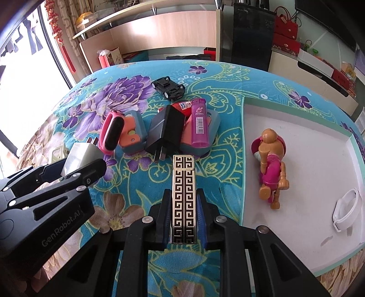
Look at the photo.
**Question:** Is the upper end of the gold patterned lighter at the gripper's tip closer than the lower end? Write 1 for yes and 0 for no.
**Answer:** 0

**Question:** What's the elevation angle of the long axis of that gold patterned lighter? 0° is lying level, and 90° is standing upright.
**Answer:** 4°

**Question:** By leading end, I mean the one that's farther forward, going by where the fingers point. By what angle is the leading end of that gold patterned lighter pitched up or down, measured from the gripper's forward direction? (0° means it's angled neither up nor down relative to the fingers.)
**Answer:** 48° up

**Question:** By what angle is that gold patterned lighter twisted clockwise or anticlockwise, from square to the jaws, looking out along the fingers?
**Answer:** 1° anticlockwise

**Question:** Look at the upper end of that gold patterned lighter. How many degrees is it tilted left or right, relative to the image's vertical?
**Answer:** 1° left

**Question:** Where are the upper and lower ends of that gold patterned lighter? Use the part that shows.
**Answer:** (183, 154) and (184, 244)

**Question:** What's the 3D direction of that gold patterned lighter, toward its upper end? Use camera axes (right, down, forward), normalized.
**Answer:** [-0.01, -0.86, 0.51]

